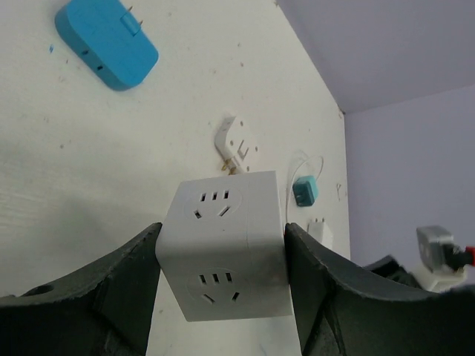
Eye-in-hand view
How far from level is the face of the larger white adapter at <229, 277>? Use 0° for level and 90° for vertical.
68°

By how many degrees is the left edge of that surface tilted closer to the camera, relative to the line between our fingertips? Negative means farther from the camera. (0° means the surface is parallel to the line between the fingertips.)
-2

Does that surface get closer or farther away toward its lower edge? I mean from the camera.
farther away

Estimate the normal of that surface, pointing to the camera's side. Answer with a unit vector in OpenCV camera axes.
[-0.04, 0.53, -0.85]

